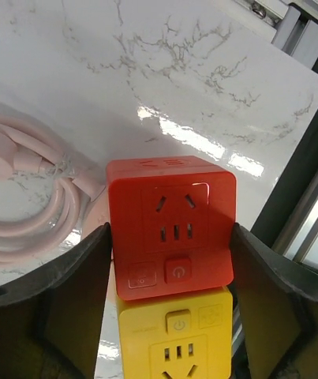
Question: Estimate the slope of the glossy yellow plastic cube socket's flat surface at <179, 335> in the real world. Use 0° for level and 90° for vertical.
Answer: 4°

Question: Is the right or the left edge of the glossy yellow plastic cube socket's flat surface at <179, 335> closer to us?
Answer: left

